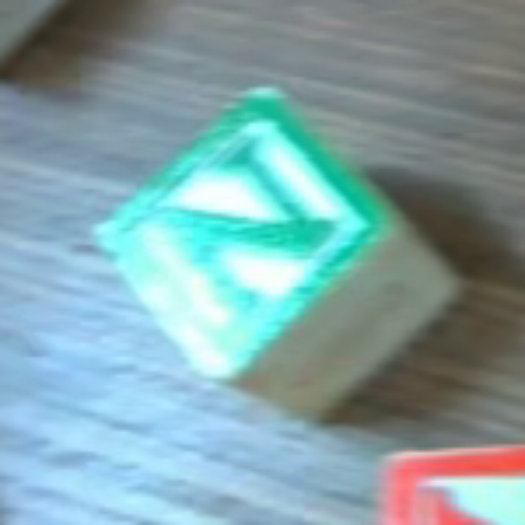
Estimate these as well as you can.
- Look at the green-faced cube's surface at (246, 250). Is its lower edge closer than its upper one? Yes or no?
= yes
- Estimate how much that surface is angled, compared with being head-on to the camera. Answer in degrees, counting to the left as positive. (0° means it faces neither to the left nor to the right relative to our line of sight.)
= 26
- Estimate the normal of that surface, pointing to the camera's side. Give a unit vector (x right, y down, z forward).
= [-0.40, -0.30, -0.87]
